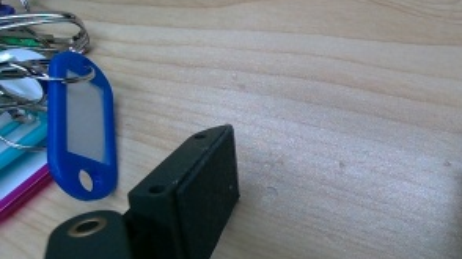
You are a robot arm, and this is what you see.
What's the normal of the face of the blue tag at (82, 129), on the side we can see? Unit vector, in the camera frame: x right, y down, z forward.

(0.88, -0.33, -0.35)

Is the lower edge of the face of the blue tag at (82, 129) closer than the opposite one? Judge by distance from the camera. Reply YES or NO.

YES

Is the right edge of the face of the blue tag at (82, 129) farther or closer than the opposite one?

farther

